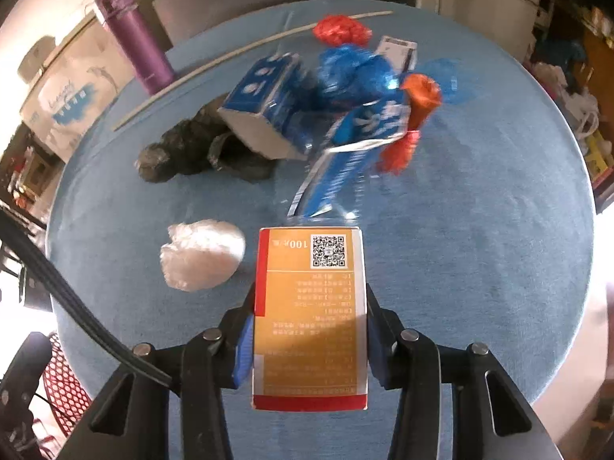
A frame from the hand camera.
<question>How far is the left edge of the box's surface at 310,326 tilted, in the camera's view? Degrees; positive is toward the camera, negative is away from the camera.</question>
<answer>-1</answer>
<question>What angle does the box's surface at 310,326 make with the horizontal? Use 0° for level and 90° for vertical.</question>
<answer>7°.</answer>
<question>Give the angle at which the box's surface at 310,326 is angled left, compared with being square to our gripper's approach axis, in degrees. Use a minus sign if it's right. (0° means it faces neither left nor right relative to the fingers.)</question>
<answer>3</answer>
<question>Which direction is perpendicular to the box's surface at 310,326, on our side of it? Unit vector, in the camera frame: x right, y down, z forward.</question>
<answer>[-0.03, -0.40, -0.91]</answer>
